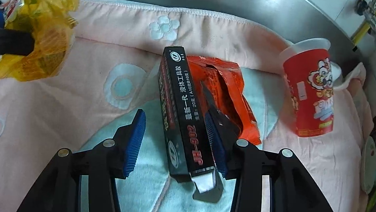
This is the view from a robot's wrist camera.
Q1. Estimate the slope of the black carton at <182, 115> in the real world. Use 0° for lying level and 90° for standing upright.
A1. 1 degree

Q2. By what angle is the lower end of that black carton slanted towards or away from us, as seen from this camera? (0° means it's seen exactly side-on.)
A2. towards by 20 degrees

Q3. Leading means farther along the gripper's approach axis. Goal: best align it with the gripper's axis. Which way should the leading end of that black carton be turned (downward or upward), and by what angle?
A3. turn it down by 43 degrees

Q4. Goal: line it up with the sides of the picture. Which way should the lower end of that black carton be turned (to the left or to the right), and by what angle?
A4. turn it left by 9 degrees

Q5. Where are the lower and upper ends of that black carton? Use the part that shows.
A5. <193, 183> and <171, 46>

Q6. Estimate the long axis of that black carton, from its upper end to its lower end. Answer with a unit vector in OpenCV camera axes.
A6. (0.17, 0.93, -0.33)

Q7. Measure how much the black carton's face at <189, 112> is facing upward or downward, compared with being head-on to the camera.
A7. up by 22 degrees

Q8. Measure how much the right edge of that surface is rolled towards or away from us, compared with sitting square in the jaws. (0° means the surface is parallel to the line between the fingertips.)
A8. away by 7 degrees

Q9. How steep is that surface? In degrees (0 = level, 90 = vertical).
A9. 3 degrees

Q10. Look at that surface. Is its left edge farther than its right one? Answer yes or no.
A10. no

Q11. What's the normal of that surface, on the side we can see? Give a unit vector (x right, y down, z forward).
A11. (0.20, -0.40, -0.89)

